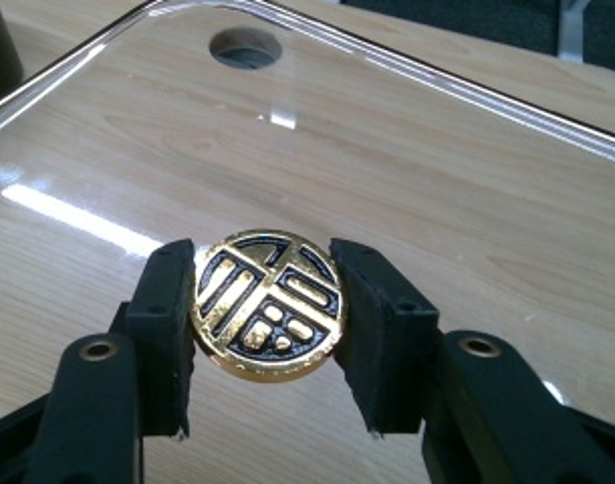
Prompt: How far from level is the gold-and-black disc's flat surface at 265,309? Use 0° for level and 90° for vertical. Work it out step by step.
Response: Normal (right, down, forward): (0.11, -0.51, -0.85)
Up: (0.18, -0.54, -0.82)
Result: 5 deg

